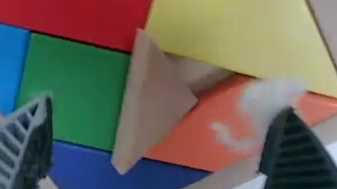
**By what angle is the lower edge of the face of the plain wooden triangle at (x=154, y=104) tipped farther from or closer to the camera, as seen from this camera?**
28° farther from the camera

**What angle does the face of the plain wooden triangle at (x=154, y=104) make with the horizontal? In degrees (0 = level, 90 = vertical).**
16°

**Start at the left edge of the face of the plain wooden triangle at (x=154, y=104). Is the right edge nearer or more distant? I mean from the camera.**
more distant

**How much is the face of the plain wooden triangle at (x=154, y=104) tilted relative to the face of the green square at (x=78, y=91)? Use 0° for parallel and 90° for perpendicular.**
17°

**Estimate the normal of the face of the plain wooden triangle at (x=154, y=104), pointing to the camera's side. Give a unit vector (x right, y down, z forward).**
[0.43, 0.41, -0.80]

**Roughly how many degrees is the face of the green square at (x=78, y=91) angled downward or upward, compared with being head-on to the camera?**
28° downward

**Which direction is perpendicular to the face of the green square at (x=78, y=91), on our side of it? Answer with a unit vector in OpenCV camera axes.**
[0.15, 0.47, -0.87]

